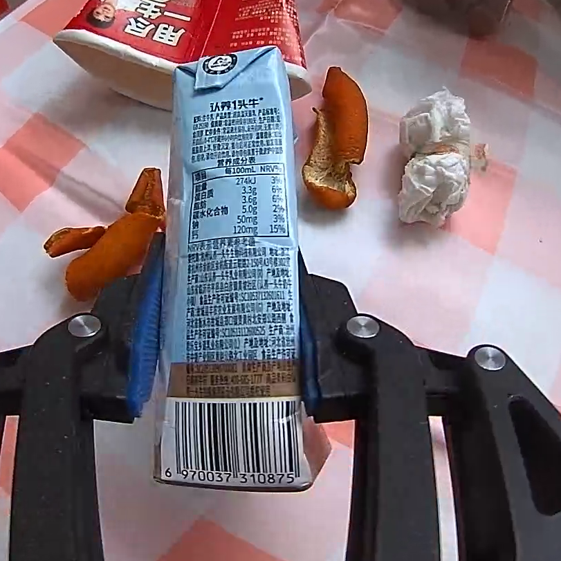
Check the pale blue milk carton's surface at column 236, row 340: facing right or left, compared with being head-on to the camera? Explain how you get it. Normal (right, down, forward): [-0.08, -0.29, -0.95]
Result: left
